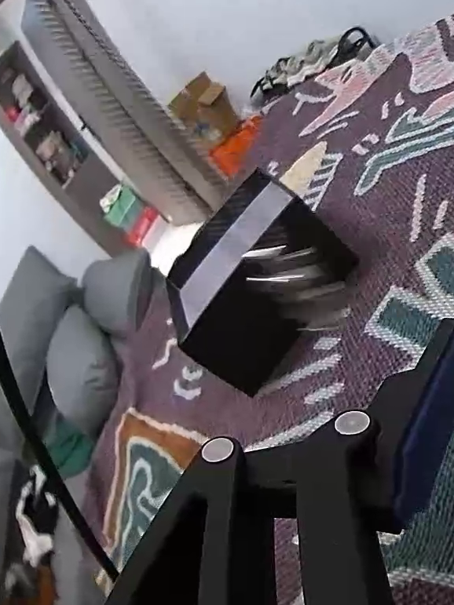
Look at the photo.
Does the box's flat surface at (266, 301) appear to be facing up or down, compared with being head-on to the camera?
down

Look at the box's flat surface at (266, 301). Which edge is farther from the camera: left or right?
right

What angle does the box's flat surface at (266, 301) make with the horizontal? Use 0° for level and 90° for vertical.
89°

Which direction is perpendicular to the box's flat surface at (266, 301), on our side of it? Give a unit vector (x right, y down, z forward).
(0.20, 0.40, -0.90)

